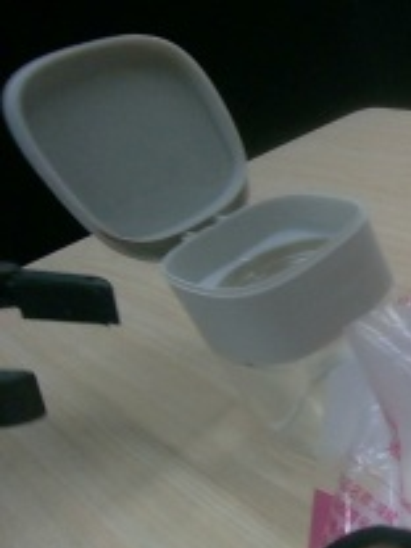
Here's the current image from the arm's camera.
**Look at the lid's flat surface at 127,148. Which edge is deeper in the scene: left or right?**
the right edge

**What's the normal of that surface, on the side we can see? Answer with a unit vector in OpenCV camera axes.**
x=0.56, y=0.13, z=-0.82

